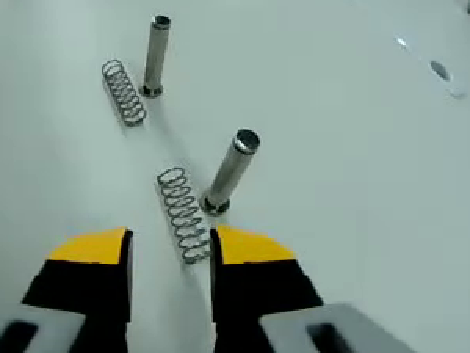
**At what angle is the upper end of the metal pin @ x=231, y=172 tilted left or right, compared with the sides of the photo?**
Right by 27°

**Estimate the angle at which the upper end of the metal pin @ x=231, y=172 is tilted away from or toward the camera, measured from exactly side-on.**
Toward by 54°

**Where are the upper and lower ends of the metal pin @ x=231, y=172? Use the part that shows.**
x=251, y=130 and x=209, y=213

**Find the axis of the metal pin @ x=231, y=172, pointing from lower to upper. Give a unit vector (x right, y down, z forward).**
x=0.28, y=-0.53, z=-0.80

